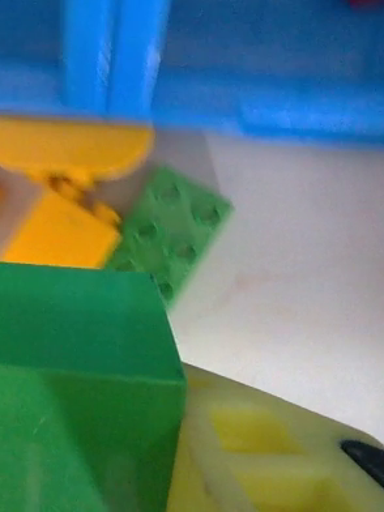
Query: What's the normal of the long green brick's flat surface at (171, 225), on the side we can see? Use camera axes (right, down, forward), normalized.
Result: x=0.20, y=0.14, z=-0.97
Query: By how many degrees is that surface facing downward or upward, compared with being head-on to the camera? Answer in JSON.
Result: {"direction": "down", "degrees": 5}
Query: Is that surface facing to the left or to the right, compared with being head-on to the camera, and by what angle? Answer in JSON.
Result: {"direction": "right", "degrees": 10}
